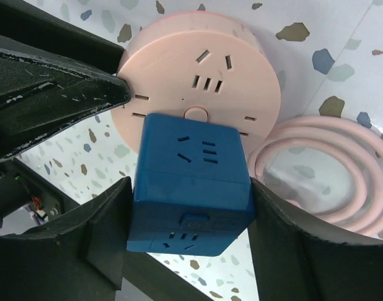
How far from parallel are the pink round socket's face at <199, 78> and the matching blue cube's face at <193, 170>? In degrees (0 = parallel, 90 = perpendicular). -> 88 degrees
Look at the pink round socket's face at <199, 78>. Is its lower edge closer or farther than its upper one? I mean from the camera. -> farther
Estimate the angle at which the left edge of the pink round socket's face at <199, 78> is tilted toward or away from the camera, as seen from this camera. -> toward by 5 degrees
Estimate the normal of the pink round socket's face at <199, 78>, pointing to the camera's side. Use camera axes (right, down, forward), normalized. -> x=0.05, y=0.72, z=-0.69
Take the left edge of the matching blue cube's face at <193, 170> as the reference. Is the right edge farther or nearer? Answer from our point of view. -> farther
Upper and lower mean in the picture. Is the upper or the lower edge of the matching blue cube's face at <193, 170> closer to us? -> lower
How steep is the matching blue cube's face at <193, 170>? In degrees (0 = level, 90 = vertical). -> 82 degrees
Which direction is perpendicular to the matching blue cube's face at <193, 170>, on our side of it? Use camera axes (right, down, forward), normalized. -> x=0.23, y=-0.66, z=-0.72
